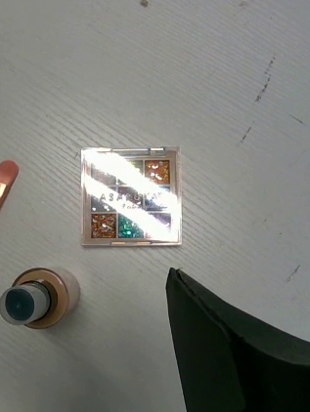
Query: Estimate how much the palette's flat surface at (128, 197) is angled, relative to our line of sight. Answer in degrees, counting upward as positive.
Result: 9
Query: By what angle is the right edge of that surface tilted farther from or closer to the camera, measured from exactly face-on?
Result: Farther from the camera by 1 deg.
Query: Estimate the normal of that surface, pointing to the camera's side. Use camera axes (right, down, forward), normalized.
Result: [0.08, -0.14, -0.99]
